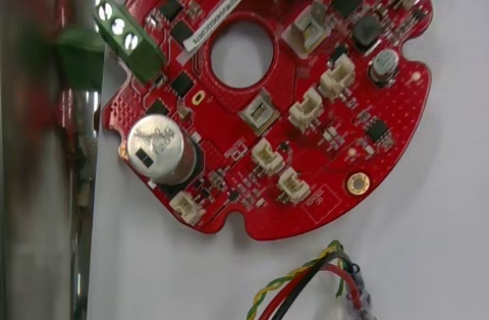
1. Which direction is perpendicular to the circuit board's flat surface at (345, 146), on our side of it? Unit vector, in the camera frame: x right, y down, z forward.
(-0.13, -0.22, -0.97)
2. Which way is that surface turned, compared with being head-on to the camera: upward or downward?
up
